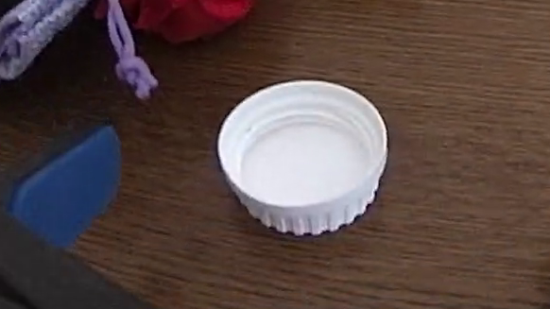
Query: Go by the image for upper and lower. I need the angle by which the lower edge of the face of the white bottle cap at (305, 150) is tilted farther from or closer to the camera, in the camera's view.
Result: closer to the camera by 33 degrees
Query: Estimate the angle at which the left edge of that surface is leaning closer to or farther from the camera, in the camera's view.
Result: farther from the camera by 4 degrees
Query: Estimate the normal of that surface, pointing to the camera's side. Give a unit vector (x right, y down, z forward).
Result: x=-0.10, y=-0.54, z=-0.84
